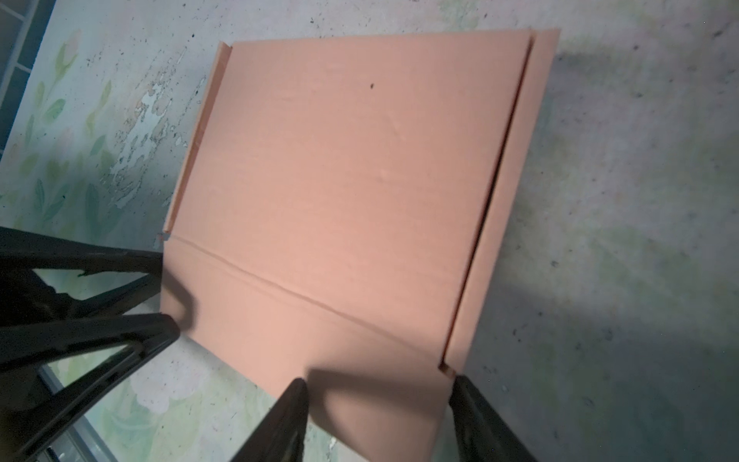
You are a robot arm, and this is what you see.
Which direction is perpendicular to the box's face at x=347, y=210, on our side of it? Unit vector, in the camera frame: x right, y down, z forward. (-0.41, -0.16, -0.90)
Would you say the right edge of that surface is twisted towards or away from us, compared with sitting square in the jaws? towards
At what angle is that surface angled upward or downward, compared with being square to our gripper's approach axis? 35 degrees up
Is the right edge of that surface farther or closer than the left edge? closer
